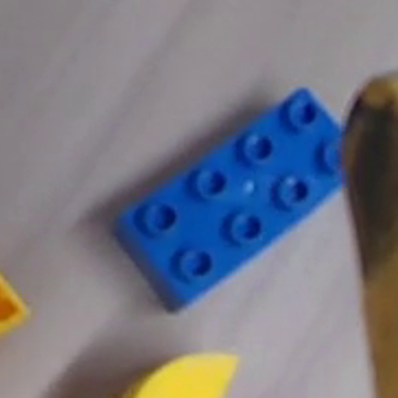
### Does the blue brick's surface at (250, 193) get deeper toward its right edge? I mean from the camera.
Yes

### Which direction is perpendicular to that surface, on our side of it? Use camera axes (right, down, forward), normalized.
[0.18, -0.24, -0.95]

